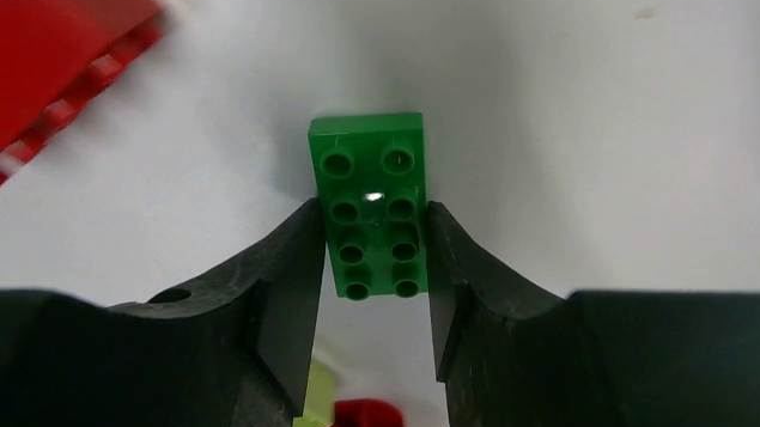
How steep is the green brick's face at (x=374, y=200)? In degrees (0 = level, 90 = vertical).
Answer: 3°
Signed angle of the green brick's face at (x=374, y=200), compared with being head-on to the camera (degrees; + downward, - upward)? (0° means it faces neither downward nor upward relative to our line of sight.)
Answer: 37
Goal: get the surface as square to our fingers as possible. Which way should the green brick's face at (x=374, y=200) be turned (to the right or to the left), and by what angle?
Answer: turn it 3° left
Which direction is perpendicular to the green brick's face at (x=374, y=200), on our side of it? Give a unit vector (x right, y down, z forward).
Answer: x=0.01, y=0.62, z=-0.79
